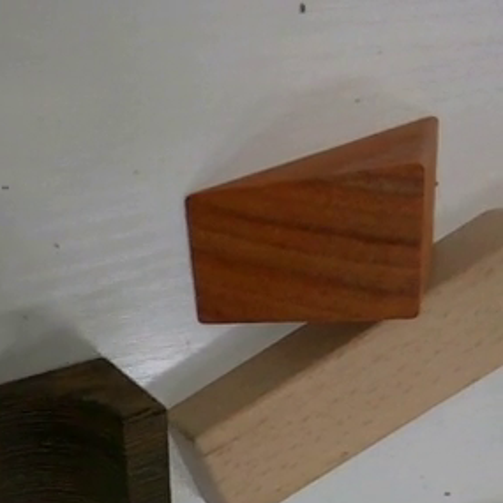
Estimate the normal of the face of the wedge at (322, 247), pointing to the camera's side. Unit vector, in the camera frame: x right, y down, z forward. (-0.18, 0.33, -0.93)
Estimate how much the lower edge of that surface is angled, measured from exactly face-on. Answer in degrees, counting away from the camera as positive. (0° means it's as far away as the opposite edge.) 19
